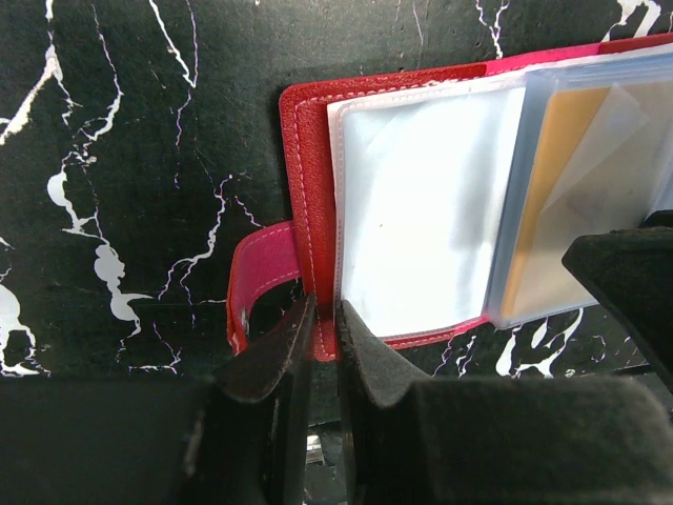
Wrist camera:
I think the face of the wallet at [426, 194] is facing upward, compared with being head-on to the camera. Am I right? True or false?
False.
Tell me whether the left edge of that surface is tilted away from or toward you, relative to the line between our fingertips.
Toward me.
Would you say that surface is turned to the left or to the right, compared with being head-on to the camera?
To the right.
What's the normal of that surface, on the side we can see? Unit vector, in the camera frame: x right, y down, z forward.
(0.24, 0.50, -0.83)
